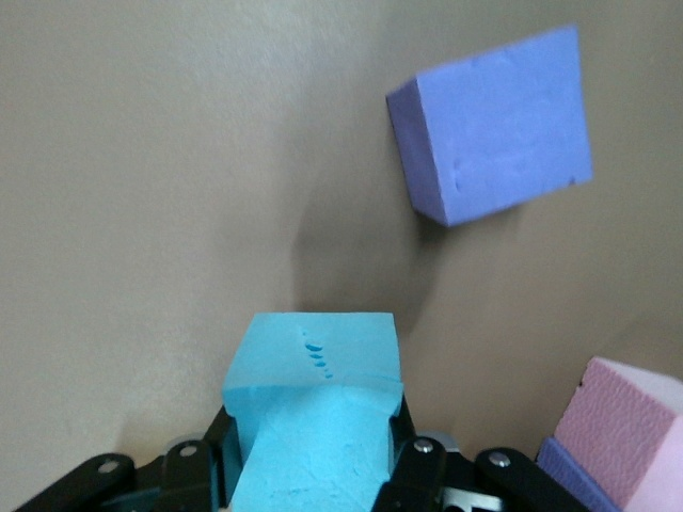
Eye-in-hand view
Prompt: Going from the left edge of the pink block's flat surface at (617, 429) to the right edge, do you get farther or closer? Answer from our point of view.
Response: Closer

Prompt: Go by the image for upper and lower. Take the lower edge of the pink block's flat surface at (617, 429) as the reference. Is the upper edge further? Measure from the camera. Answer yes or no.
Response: Yes

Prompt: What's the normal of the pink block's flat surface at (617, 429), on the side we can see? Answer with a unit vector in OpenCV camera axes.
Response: [-0.94, -0.28, -0.18]

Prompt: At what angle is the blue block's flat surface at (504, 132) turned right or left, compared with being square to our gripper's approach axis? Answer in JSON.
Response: {"direction": "right", "degrees": 4}

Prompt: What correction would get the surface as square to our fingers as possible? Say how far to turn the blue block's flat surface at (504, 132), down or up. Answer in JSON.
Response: {"turn": "up", "degrees": 7}

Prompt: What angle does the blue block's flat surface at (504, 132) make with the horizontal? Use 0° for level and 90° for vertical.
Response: 1 degree

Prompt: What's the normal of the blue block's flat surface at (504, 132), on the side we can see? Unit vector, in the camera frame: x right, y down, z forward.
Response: [0.07, 0.23, -0.97]

